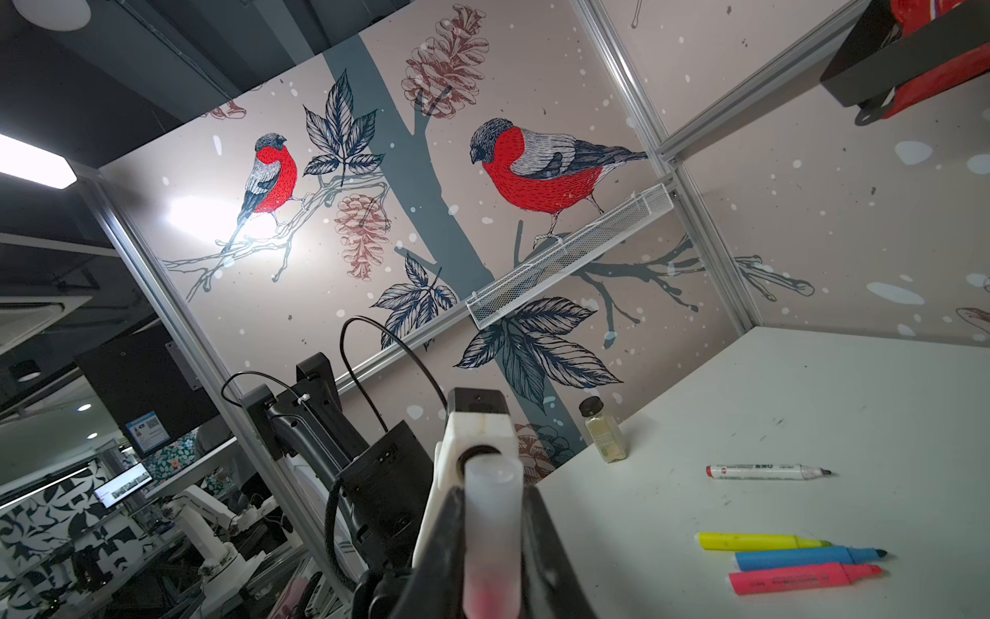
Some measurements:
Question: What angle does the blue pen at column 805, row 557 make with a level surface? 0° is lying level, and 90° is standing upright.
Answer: 3°.

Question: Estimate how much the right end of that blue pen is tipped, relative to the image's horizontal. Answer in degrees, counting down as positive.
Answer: -3

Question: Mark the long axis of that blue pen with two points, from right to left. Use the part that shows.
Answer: column 887, row 553 and column 735, row 561

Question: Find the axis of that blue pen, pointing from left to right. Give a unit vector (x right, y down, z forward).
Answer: x=0.80, y=-0.37, z=-0.46

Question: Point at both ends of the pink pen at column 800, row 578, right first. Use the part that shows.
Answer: column 882, row 569 and column 730, row 585

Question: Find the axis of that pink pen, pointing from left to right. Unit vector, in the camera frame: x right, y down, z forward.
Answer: x=0.80, y=-0.42, z=-0.43

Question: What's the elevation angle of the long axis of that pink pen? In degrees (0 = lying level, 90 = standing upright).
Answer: 1°.

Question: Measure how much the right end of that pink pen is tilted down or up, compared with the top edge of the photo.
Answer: Up by 6°.

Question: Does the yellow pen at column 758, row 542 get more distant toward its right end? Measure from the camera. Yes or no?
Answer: No.

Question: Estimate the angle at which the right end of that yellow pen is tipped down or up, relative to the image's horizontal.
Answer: Down by 1°.

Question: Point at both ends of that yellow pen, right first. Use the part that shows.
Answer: column 830, row 543 and column 697, row 541

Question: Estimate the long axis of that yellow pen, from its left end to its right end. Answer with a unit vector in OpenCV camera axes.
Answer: x=0.72, y=-0.36, z=-0.60

